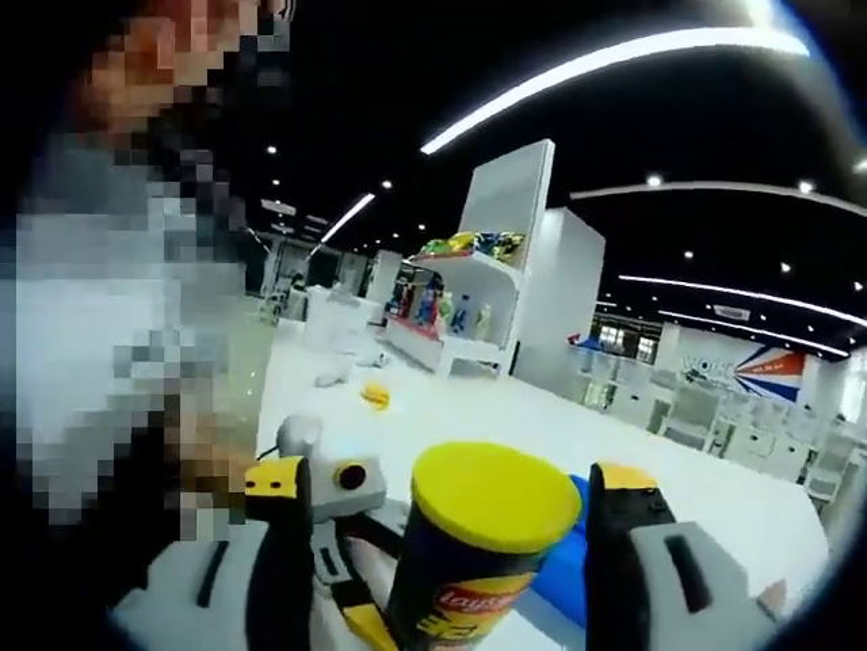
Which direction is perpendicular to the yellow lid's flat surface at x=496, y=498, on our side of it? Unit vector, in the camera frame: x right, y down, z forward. x=0.21, y=-0.97, z=-0.13
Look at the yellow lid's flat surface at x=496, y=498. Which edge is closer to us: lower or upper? Lower.
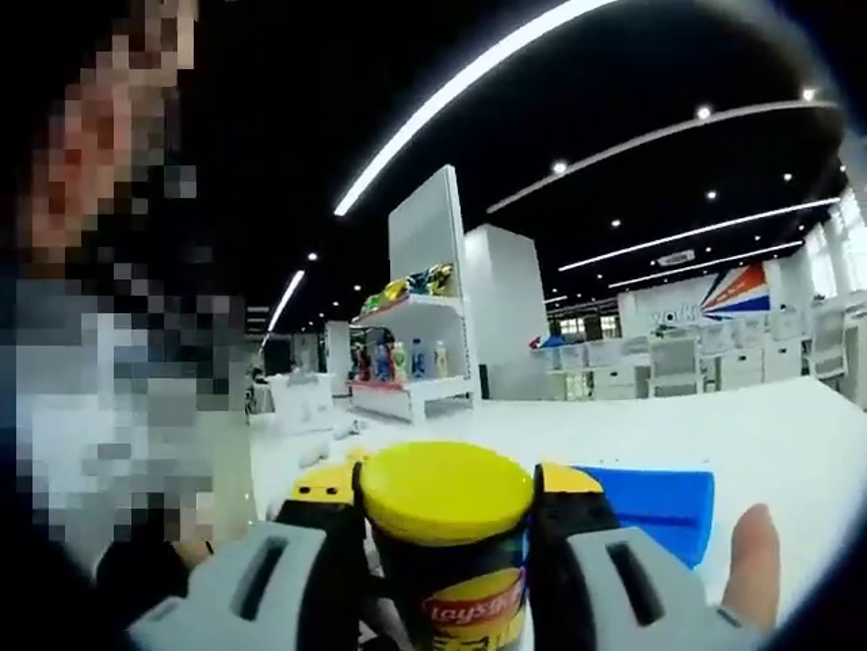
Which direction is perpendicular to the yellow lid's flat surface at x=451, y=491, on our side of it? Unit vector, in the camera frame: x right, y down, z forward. x=0.08, y=-0.99, z=-0.11
